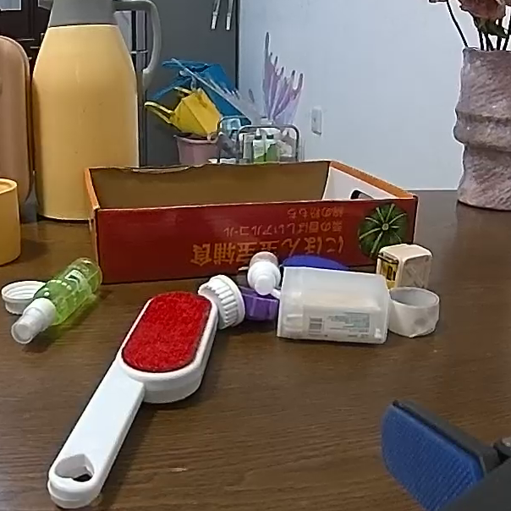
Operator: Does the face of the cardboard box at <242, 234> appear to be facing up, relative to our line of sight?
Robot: No
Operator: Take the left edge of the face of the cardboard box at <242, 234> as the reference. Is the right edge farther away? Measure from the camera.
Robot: Yes
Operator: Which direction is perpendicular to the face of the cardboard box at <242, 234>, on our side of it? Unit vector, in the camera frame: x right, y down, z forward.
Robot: [0.29, 0.35, -0.89]
